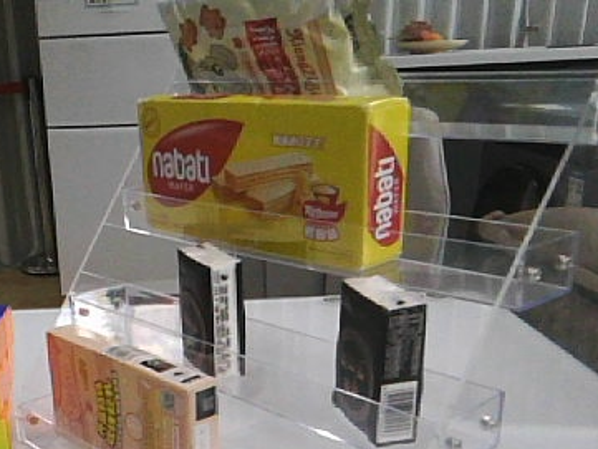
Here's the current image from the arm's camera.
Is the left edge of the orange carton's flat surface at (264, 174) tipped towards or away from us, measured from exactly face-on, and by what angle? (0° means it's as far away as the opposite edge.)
43 degrees away from us.

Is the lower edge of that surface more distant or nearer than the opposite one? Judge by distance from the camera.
More distant.

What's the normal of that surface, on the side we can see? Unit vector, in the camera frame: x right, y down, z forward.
(-0.64, 0.19, -0.74)

